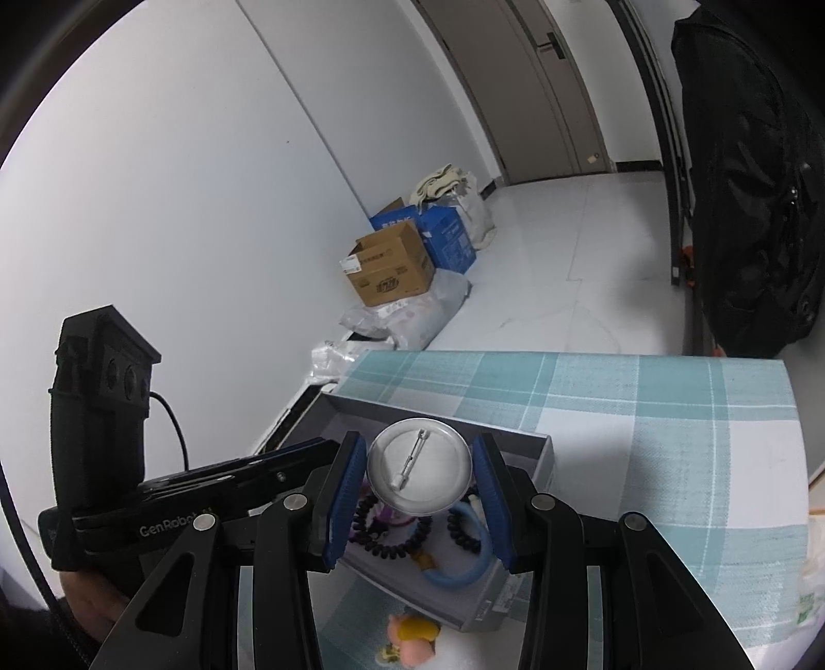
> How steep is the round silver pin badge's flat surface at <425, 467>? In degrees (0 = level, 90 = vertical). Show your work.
Normal (right, down, forward): x=-0.01, y=-0.69, z=-0.72
Up: x=-0.44, y=-0.75, z=-0.50
Result: 28 deg.
